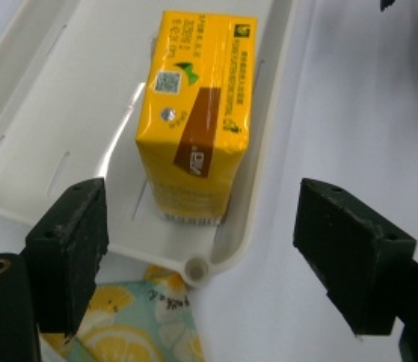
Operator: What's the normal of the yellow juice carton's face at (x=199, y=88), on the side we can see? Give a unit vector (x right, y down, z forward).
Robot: (0.05, -0.35, -0.93)
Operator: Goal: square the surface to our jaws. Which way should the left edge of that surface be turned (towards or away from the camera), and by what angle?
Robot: Turn it 3° towards the camera
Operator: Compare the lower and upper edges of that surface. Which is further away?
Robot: Upper
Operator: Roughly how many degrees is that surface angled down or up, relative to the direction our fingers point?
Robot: 38° up
